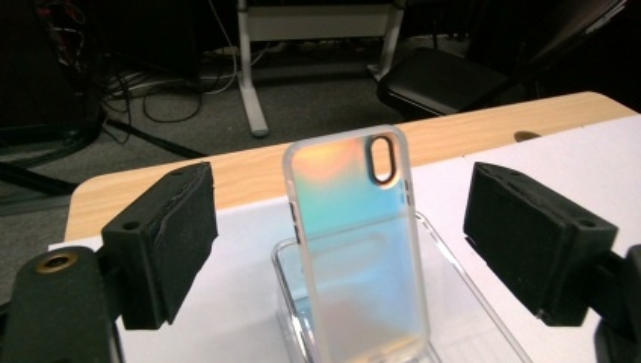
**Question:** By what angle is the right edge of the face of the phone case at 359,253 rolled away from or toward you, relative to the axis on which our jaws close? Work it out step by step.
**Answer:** Normal (right, down, forward): (0.34, 0.15, -0.93)
Line between the fingertips: (1.00, 0.00, 0.00)
Result: Away by 20 degrees

